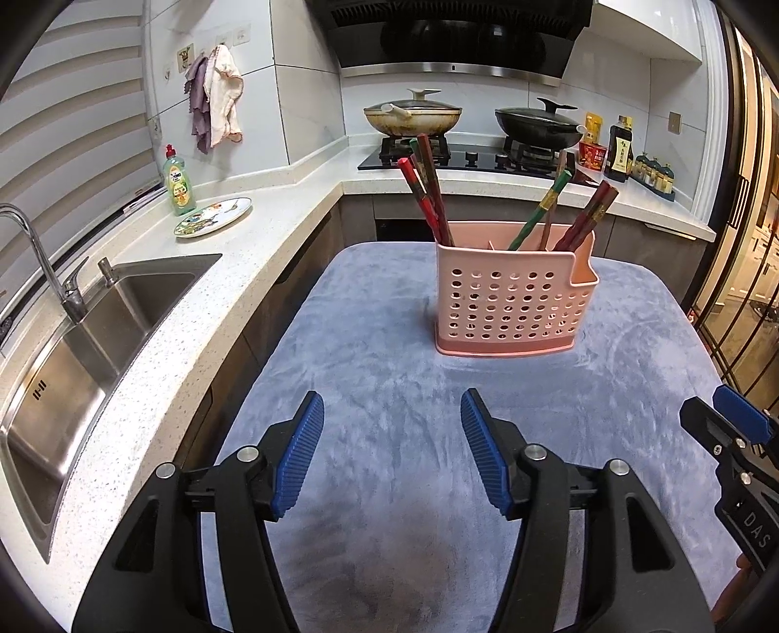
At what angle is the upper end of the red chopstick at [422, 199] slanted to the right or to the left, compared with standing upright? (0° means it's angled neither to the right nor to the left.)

to the left by 20 deg

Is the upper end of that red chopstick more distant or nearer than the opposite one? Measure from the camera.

nearer

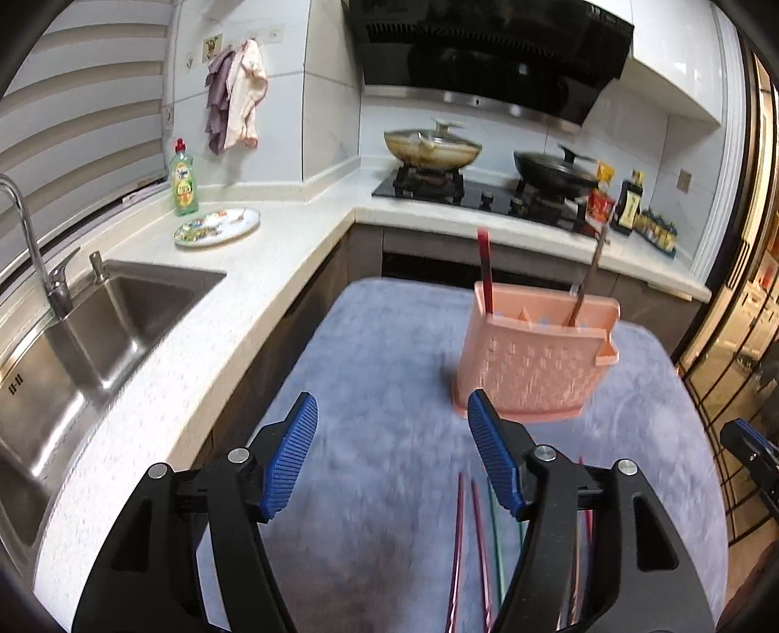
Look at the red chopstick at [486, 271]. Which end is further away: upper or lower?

the lower end

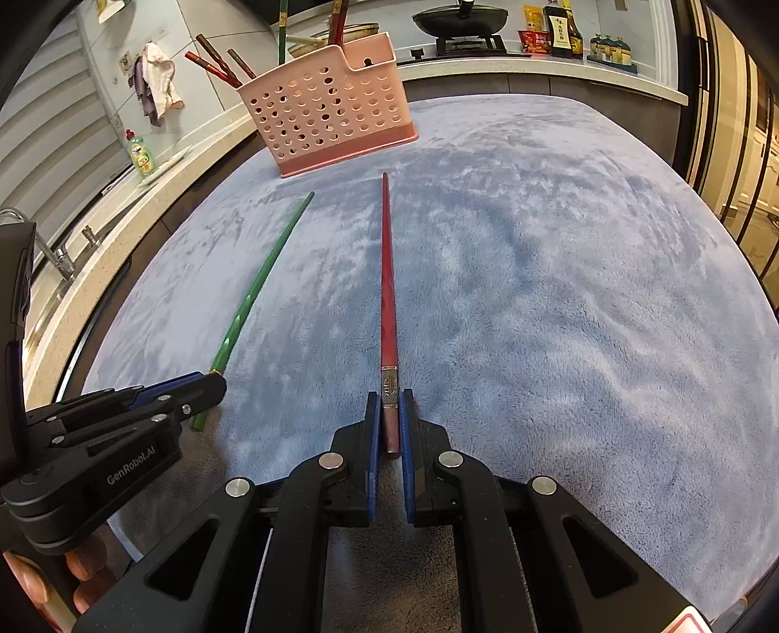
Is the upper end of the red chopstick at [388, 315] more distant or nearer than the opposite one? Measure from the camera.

more distant

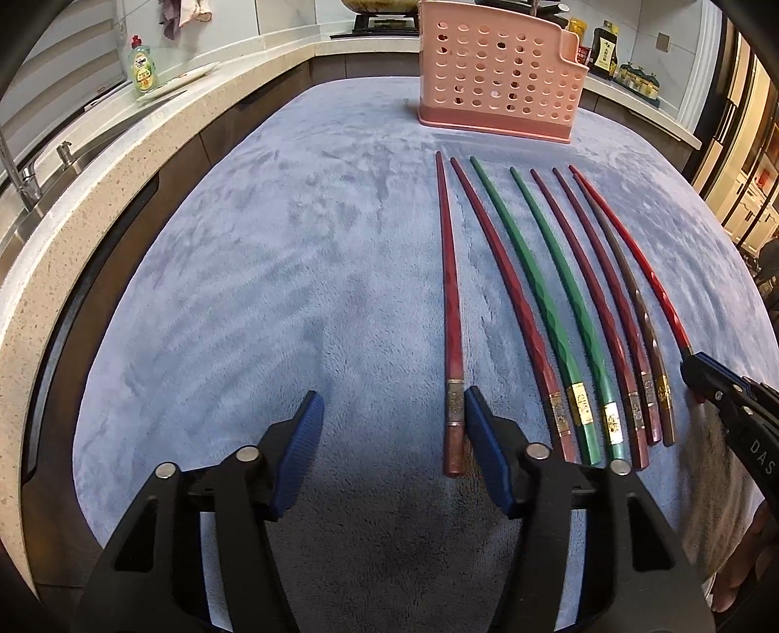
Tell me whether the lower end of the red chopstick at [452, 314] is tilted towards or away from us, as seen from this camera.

towards us

